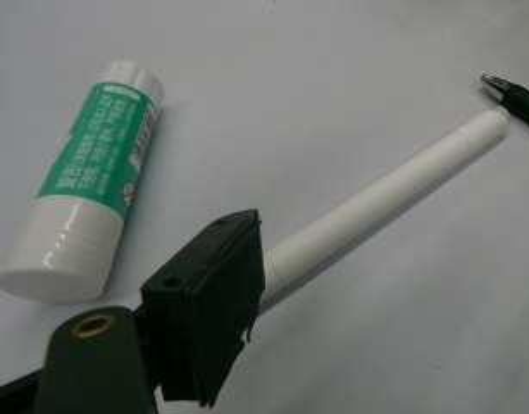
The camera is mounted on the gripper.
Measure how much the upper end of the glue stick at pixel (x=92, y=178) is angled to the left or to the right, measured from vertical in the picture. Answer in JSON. {"direction": "right", "degrees": 22}
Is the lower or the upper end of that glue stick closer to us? the lower end
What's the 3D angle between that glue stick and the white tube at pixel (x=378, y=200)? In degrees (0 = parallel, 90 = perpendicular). 55 degrees
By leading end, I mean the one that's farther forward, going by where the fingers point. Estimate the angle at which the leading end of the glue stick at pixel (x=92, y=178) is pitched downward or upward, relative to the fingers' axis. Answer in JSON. {"direction": "up", "degrees": 39}
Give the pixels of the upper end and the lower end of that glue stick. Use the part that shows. (x=138, y=66) and (x=42, y=301)
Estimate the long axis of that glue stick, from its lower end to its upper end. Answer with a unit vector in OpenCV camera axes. x=0.06, y=-0.83, z=0.56
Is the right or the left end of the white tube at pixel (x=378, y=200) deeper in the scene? the right end
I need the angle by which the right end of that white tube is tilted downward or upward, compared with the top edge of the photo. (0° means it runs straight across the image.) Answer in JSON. {"direction": "up", "degrees": 34}
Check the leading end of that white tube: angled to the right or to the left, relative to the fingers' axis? right
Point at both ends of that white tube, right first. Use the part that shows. (x=507, y=112) and (x=253, y=285)
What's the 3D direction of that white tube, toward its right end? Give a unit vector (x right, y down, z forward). x=0.84, y=-0.52, z=0.15
